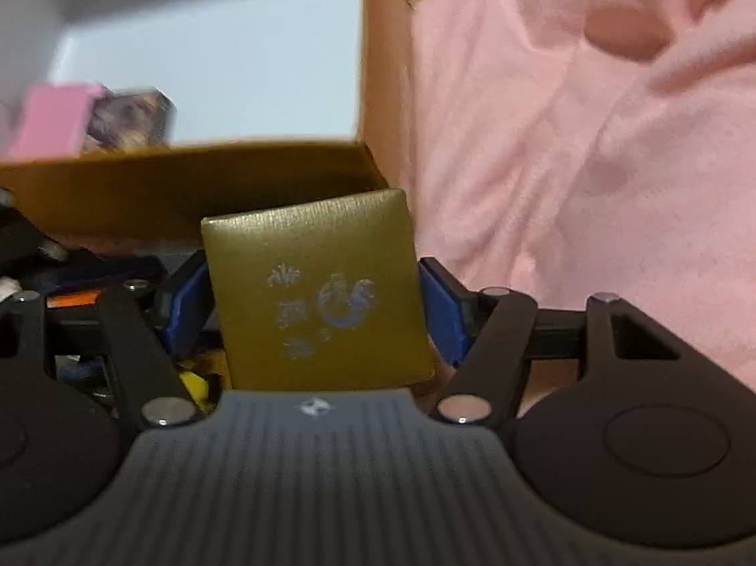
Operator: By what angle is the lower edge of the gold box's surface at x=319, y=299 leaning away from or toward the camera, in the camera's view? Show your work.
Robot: Normal (right, down, forward): [0.21, 0.03, -0.98]
Result: away by 4 degrees
